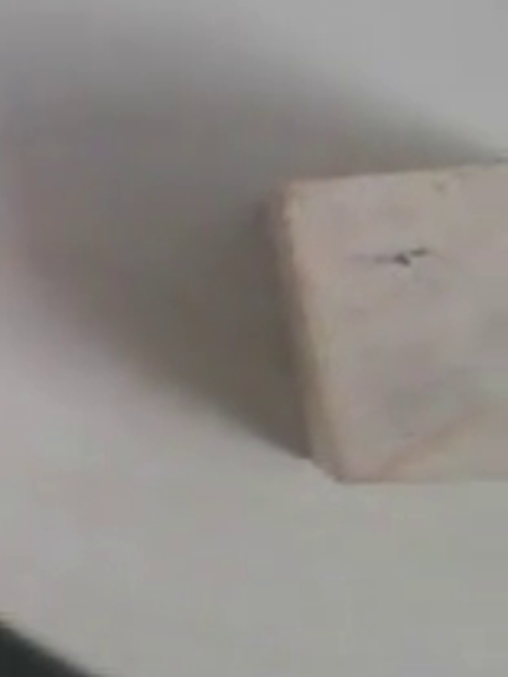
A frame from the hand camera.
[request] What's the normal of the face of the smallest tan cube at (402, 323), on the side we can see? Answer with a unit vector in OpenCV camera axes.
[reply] [0.01, 0.01, -1.00]
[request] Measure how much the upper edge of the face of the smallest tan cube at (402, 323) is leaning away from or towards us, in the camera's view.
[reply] 0°
